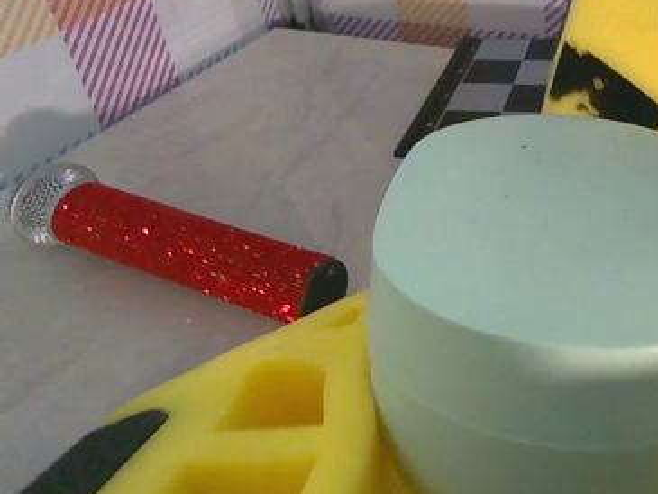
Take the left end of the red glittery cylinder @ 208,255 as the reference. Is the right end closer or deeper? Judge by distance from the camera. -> closer
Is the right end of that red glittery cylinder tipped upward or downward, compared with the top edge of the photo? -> down
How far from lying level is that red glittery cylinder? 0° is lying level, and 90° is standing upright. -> 2 deg
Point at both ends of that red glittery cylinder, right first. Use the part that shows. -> 342,300 and 57,204
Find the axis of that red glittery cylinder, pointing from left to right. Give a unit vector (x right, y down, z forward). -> [0.78, 0.27, -0.56]
